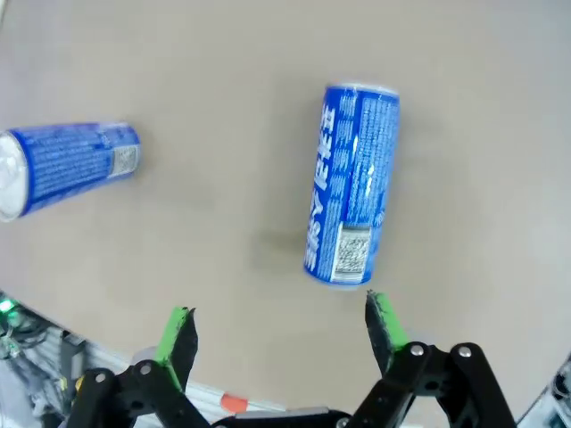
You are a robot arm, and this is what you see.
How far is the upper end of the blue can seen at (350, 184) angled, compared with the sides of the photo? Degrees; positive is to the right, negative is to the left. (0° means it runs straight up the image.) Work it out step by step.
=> Ends: upper (362, 84); lower (334, 284)
Result: 8
